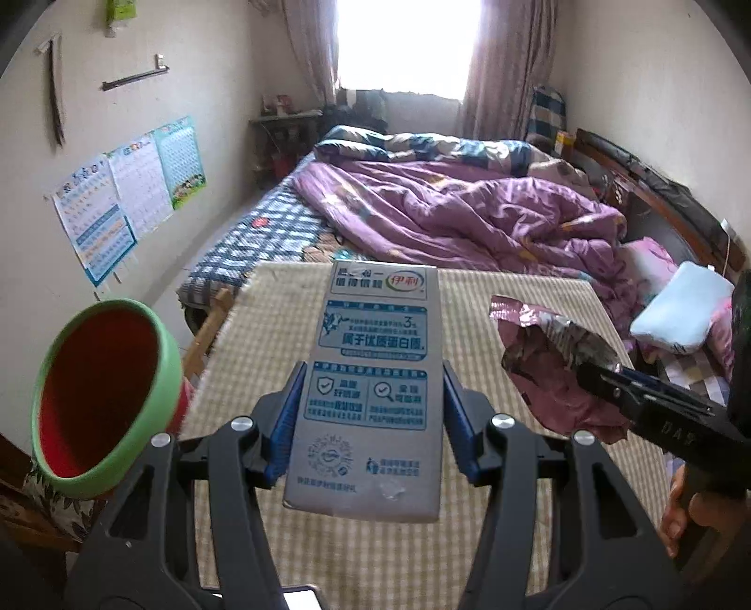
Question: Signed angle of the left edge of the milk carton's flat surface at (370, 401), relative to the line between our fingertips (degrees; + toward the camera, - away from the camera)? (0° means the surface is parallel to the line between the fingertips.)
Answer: -2

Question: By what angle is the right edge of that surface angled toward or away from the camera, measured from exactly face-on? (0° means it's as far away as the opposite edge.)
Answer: 3° toward the camera.

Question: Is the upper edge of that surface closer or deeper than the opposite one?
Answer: Deeper.

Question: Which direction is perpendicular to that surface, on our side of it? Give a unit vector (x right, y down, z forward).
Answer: x=-0.03, y=-0.53, z=-0.85

